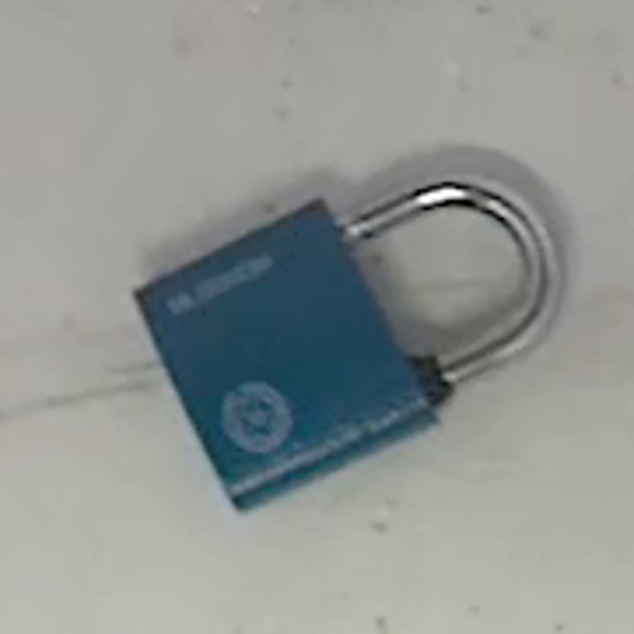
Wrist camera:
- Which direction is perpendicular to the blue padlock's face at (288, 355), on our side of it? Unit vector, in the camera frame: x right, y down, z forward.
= (-0.14, -0.22, -0.97)
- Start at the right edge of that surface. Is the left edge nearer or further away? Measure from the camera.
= Further away
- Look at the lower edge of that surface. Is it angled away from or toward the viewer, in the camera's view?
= Toward
